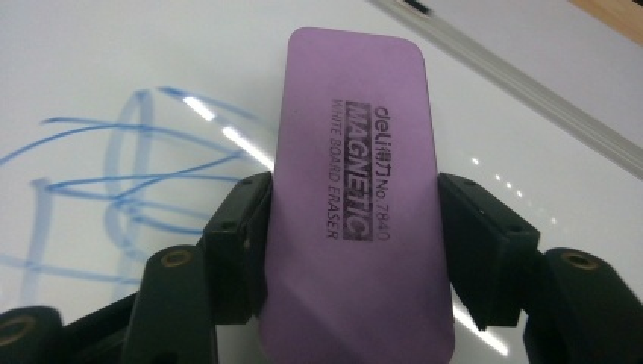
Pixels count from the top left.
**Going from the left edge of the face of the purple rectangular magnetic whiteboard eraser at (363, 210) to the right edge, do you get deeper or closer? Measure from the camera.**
Deeper

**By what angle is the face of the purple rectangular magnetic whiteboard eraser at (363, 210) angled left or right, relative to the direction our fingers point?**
Right by 4°

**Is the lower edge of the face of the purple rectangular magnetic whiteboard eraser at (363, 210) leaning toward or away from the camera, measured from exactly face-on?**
Toward the camera

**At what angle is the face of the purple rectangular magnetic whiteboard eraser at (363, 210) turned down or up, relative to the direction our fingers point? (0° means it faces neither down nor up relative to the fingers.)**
Up by 34°

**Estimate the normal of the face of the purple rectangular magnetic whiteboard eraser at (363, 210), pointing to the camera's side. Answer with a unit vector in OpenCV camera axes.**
x=0.07, y=-0.28, z=-0.96

